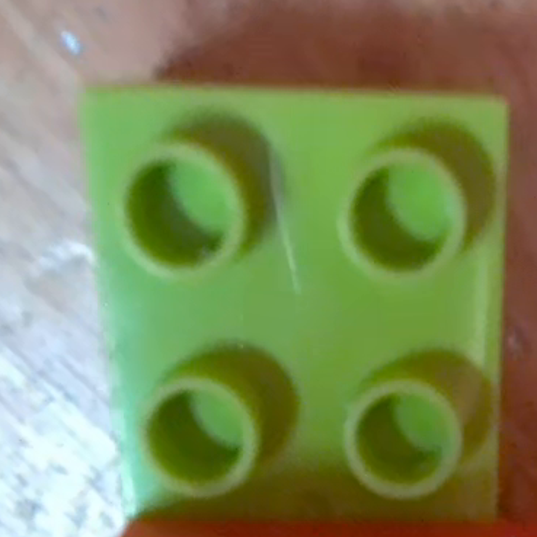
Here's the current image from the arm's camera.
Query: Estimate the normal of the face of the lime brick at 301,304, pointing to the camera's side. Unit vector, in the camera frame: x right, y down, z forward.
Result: x=-0.17, y=0.18, z=-0.97
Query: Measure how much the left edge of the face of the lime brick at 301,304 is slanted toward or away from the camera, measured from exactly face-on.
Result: away from the camera by 8°
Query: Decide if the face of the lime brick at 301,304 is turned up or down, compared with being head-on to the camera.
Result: down
